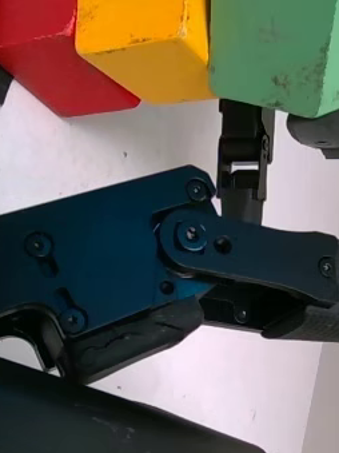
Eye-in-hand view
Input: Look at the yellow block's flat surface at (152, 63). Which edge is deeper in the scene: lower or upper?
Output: lower
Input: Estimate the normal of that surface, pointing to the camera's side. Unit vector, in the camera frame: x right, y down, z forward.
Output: x=-0.07, y=0.98, z=-0.19
